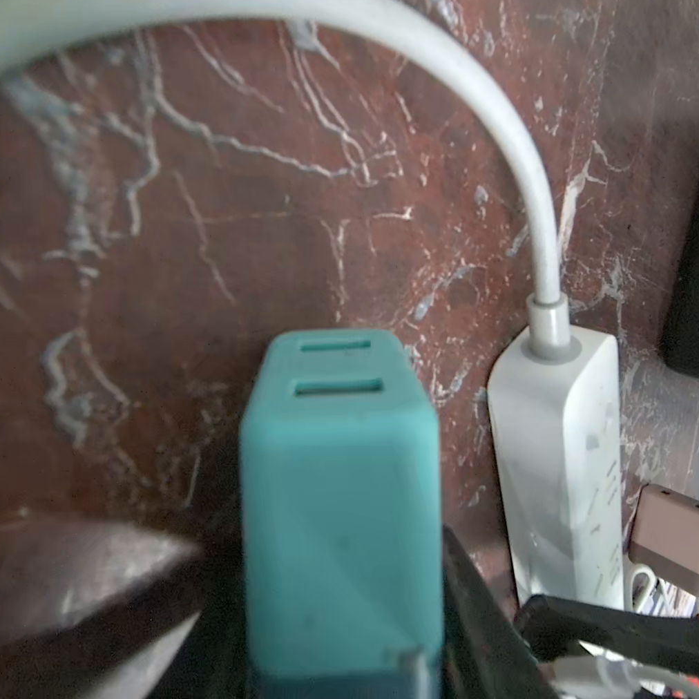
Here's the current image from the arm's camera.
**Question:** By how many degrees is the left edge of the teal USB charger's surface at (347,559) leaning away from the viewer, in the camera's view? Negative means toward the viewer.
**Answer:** -7

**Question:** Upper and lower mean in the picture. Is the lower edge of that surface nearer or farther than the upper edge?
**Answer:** farther

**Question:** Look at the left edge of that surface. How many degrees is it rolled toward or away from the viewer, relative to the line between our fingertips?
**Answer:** toward by 5 degrees

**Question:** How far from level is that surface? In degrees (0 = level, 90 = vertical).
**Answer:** 36 degrees

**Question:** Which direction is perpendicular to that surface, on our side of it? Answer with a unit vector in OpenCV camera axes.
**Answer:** x=0.10, y=0.22, z=-0.97

